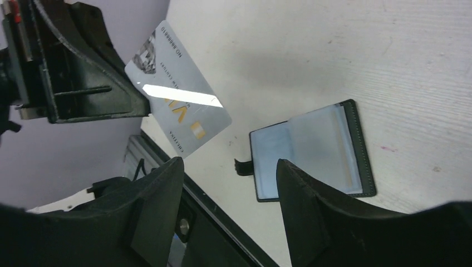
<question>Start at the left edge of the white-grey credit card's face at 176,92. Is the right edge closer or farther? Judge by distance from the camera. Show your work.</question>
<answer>Normal (right, down, forward): x=-0.41, y=0.22, z=-0.89
Result: closer</answer>
